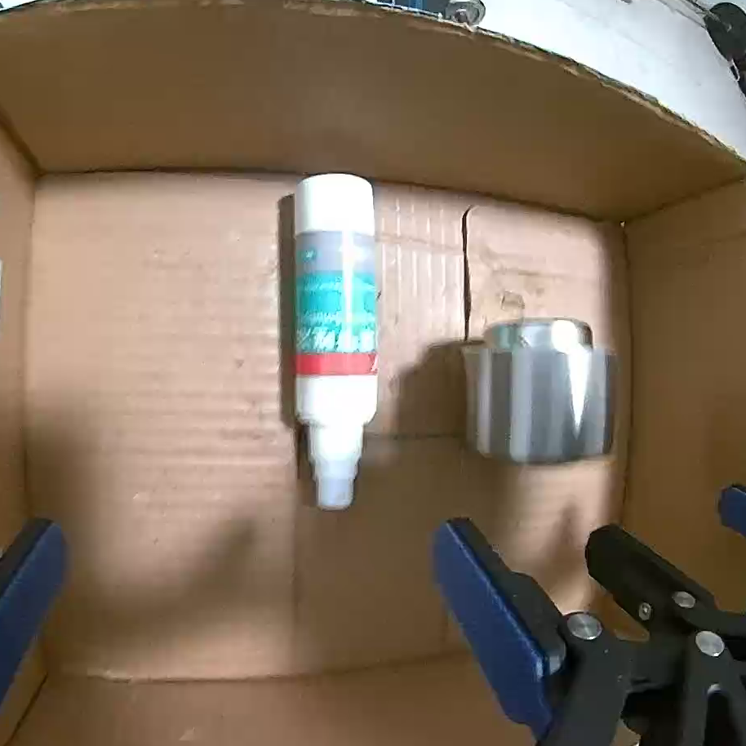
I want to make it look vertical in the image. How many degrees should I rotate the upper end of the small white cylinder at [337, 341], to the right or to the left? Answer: turn it to the left by 1°
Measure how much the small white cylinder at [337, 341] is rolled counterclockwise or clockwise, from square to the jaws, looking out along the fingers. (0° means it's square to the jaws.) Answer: 0°
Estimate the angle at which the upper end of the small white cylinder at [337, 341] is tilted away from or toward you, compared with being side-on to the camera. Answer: toward me by 3°
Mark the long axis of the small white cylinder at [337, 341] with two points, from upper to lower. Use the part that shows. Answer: [338, 174] and [329, 508]
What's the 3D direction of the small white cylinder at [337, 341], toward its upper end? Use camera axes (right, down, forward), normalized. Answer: [0.04, -0.99, -0.11]
